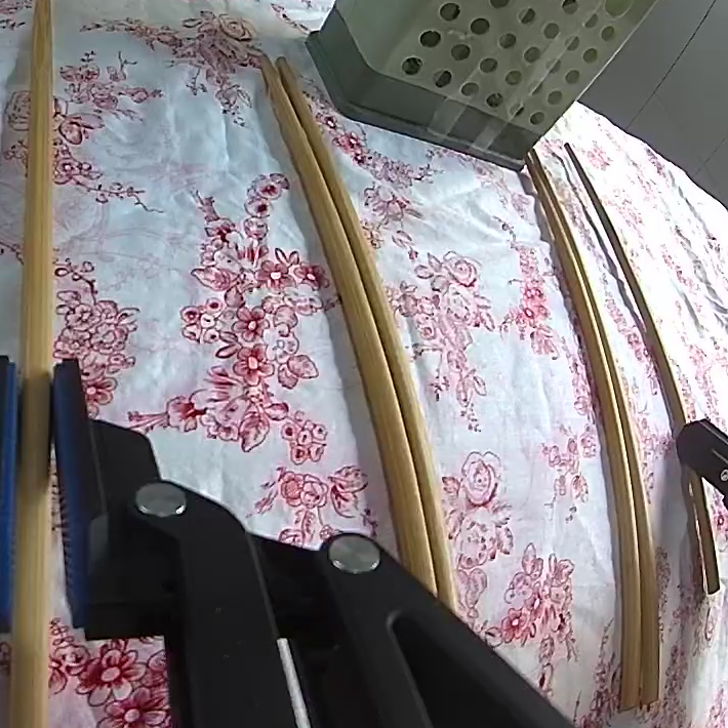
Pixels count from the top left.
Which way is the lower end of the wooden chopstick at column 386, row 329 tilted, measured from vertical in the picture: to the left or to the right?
to the right
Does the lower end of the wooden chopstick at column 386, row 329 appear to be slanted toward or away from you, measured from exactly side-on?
toward me
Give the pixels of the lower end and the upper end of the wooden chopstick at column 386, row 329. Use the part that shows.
column 449, row 610 and column 279, row 58
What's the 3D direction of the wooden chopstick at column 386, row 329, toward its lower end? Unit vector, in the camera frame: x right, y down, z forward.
x=0.28, y=0.89, z=-0.36
